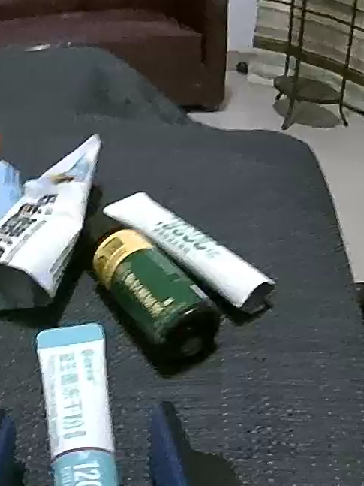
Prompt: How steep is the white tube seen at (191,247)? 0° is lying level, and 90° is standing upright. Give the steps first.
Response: Ends: right (266,304); left (114,192)
Axis, left to right (right, down, forward): (0.57, 0.41, -0.71)
Up: (0.06, -0.79, -0.62)
Result: 9 degrees.

